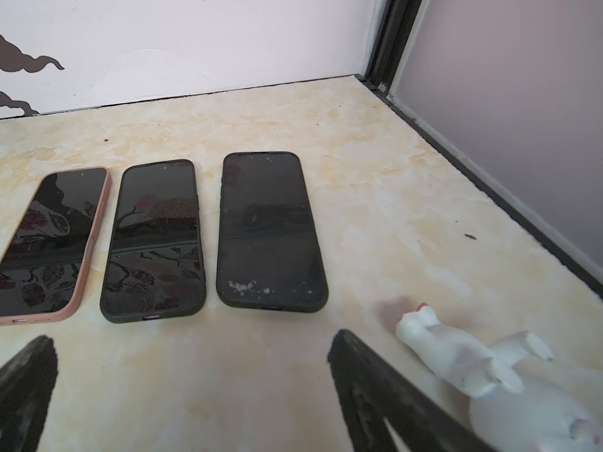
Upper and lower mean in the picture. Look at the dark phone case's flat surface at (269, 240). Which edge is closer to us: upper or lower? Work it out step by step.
Normal (right, down, forward): x=0.16, y=-0.64, z=-0.75
Result: the lower edge

